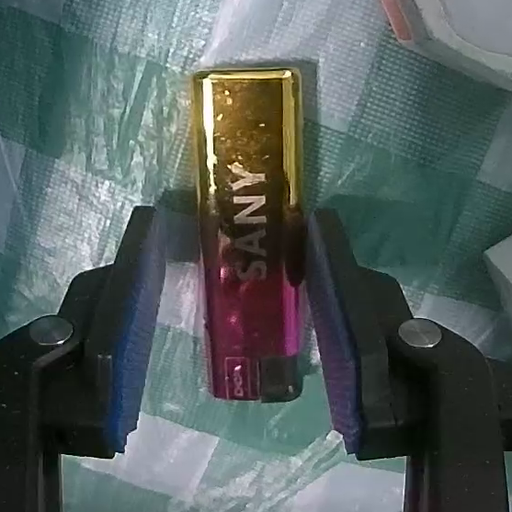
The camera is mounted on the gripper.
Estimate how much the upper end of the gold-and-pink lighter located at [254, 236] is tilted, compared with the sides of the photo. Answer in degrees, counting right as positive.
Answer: -1
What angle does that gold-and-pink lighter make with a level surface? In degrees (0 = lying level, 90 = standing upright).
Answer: 1°
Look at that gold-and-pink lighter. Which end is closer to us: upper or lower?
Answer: upper
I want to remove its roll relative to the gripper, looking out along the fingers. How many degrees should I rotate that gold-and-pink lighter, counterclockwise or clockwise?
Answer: turn it 2° clockwise
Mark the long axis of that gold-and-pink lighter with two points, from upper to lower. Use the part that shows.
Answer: [250, 67] and [256, 403]
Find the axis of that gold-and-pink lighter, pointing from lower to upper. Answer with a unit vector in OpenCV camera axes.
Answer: x=-0.02, y=-0.92, z=-0.40
